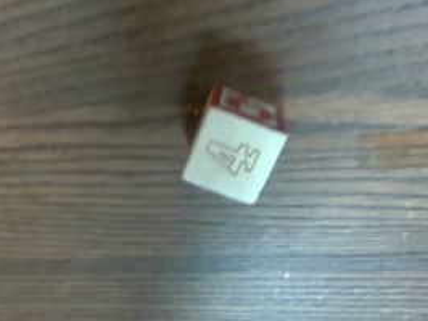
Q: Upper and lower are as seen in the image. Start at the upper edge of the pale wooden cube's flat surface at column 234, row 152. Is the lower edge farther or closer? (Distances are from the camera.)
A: Farther
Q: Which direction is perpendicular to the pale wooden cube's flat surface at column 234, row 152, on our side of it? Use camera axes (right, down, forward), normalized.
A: [-0.04, 0.35, -0.93]
